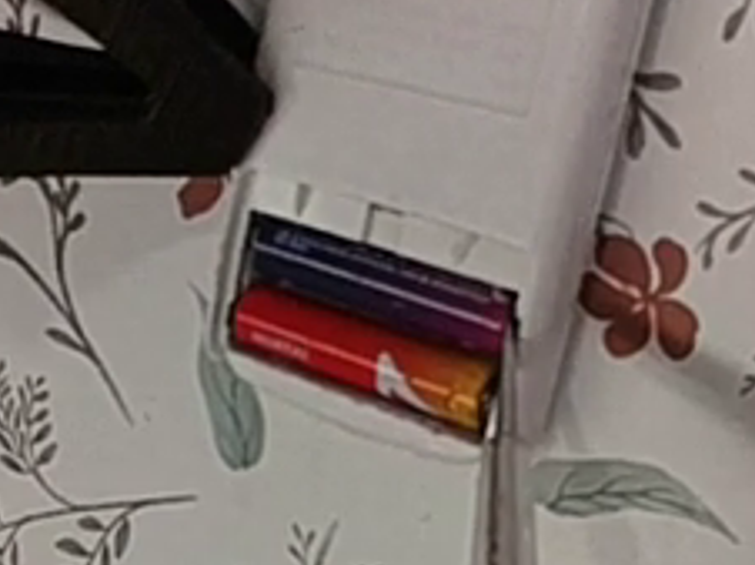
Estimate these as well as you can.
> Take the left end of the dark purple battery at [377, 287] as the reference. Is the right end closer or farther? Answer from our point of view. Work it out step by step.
Ends: right [509, 330]; left [245, 245]
Axis, left to right (right, down, forward): (0.86, 0.28, -0.44)
Result: closer
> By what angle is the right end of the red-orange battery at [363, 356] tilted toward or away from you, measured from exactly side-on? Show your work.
Ends: right [491, 405]; left [235, 307]
Axis, left to right (right, down, forward): (0.83, 0.29, -0.47)
Result: 28 deg toward
